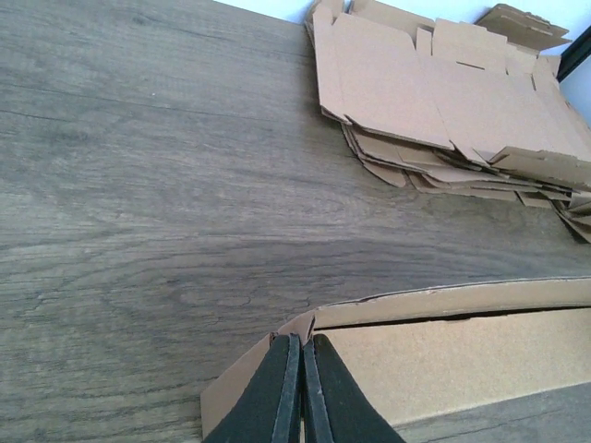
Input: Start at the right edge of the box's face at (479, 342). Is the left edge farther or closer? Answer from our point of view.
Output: closer
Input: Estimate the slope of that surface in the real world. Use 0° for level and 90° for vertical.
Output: 14 degrees
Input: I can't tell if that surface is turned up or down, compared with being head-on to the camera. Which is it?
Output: up
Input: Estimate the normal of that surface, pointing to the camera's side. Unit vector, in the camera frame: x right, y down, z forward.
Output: (0.31, -0.36, -0.88)
